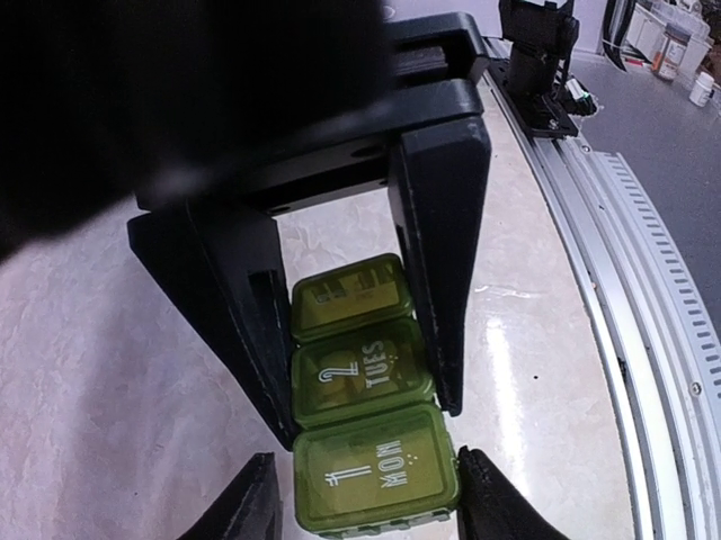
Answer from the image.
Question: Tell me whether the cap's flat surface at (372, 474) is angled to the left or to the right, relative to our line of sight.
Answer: Left.

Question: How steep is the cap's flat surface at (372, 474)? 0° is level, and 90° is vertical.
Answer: 16°.

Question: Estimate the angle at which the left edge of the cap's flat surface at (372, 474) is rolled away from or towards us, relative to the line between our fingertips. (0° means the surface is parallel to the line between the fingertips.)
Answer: 15° away.

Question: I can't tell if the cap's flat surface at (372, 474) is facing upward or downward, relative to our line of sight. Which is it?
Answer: Up.

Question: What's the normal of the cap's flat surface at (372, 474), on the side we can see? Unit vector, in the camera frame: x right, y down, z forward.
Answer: [-0.28, -0.65, -0.71]

